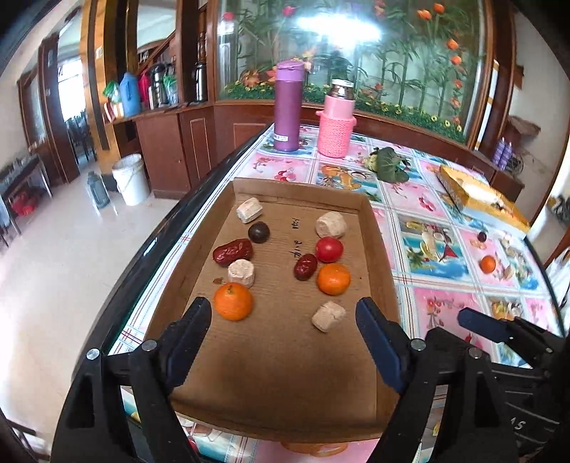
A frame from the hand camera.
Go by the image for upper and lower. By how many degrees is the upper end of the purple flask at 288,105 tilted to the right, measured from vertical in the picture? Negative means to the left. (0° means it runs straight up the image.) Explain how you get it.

Ends: upper 291,60; lower 285,151
Result: 4

